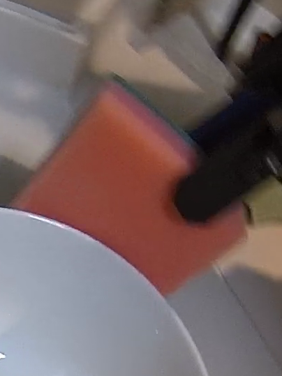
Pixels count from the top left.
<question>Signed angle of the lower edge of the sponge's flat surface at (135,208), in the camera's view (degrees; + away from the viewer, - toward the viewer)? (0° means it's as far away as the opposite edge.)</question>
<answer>27</answer>
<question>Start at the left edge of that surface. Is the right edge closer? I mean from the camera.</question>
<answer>Yes.</answer>
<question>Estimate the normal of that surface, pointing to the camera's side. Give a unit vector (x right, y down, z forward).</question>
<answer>(-0.16, 0.42, -0.90)</answer>
